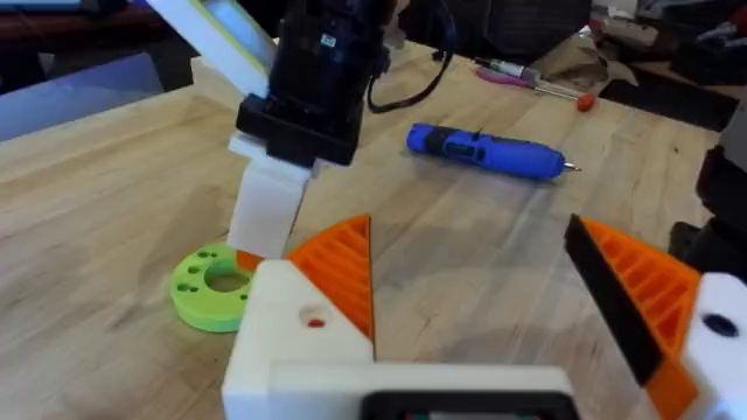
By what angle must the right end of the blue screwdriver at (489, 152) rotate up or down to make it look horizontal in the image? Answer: Turn it 12 degrees up
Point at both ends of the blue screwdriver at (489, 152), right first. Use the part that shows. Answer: (579, 172) and (407, 134)
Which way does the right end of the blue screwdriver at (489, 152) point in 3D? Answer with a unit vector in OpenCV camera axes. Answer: [0.94, 0.25, -0.21]
